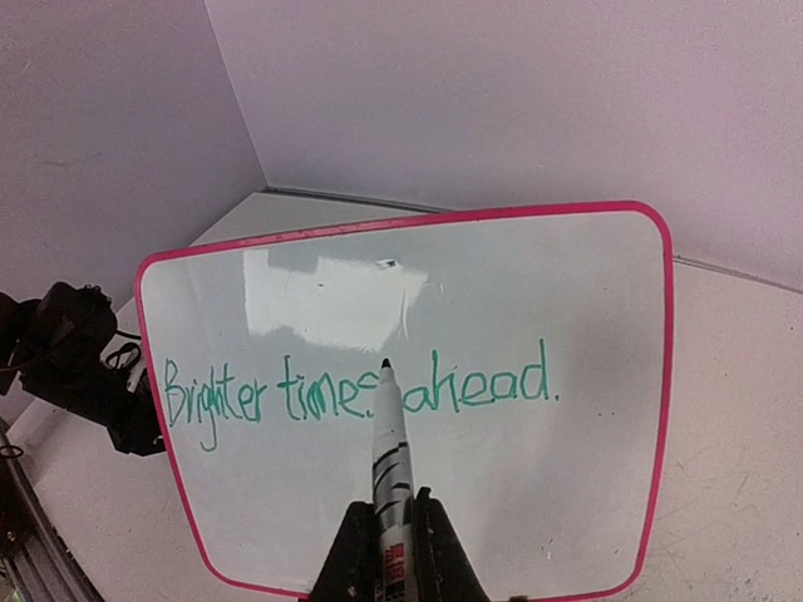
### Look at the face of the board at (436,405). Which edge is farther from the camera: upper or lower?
lower

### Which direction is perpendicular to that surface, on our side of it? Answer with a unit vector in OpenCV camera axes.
x=-0.15, y=0.16, z=-0.97

